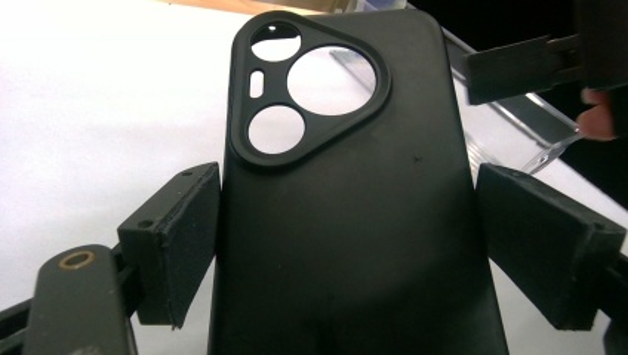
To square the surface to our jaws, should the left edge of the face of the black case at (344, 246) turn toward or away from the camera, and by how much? Turn it 3° toward the camera
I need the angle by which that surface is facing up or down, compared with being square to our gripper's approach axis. 29° up
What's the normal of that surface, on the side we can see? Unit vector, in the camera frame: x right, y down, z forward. (-0.05, -0.20, -0.98)
